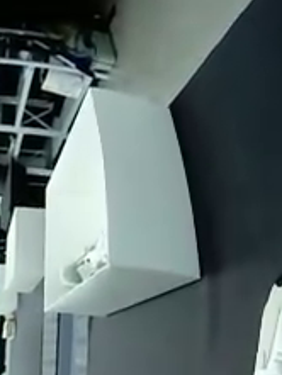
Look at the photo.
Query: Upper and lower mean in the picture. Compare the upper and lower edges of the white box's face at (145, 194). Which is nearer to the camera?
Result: The lower edge
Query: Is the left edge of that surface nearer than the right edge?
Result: Yes
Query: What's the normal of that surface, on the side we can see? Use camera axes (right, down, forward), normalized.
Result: [0.49, -0.46, -0.74]
